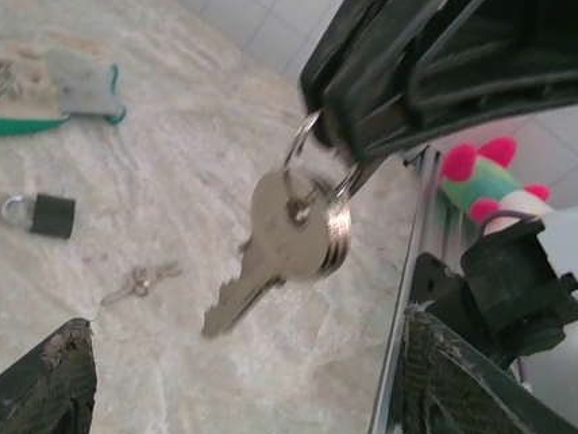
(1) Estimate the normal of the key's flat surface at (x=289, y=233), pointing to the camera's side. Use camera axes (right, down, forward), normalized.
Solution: [-0.62, 0.15, -0.77]
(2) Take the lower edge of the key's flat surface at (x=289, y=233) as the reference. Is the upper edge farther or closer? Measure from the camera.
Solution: closer
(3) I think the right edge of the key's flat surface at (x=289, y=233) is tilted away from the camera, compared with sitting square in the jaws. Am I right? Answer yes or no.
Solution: no
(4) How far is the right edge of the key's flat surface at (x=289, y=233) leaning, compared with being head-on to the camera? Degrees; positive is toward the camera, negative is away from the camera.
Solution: 39
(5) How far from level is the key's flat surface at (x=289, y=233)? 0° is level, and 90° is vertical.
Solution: 83 degrees
